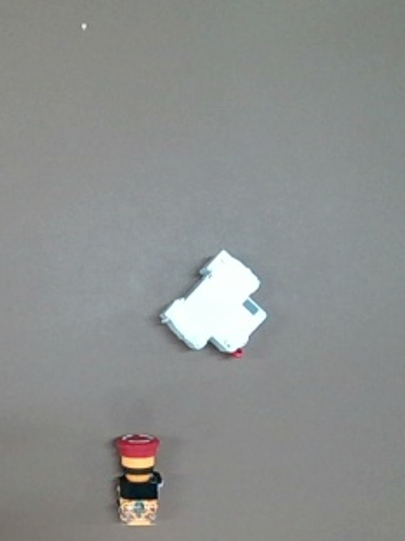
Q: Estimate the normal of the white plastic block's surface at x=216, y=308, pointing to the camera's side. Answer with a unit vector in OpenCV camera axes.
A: (0.16, -0.09, -0.98)
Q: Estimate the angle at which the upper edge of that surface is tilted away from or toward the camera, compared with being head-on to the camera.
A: Away by 2 degrees.
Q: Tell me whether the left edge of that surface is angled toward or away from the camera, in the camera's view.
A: Toward.
